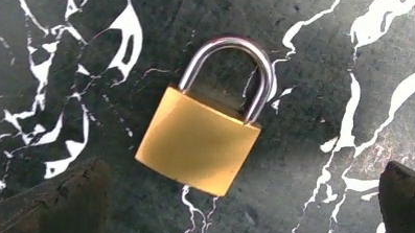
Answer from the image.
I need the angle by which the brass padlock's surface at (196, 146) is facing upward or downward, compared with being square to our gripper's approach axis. Up by 32°.
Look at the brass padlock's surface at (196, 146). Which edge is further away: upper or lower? Lower.
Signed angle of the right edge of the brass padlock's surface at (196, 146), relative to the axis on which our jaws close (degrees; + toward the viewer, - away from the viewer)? -2
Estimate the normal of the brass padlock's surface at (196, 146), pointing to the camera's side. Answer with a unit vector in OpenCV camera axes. (-0.05, 0.32, -0.95)
